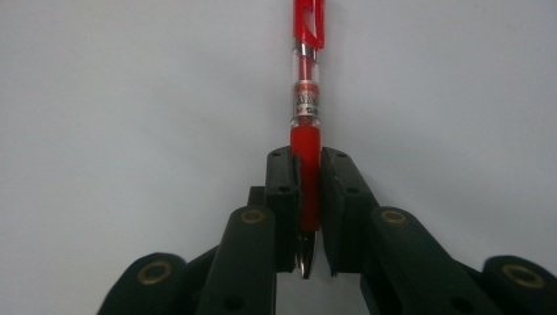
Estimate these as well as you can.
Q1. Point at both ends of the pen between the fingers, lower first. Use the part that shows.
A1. (310, 277) and (304, 0)

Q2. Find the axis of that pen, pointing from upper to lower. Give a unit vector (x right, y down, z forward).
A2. x=0.00, y=0.98, z=-0.20

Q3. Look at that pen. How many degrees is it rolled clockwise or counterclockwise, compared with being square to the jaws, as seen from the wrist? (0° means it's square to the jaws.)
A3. 0°

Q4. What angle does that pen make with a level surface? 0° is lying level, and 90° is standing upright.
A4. 6°

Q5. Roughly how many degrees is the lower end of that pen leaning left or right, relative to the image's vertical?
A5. right by 1°

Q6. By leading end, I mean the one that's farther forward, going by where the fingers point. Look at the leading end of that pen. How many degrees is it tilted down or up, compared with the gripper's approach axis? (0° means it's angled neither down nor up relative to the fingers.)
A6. up by 61°

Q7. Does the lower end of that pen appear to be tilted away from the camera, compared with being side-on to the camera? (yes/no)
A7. no

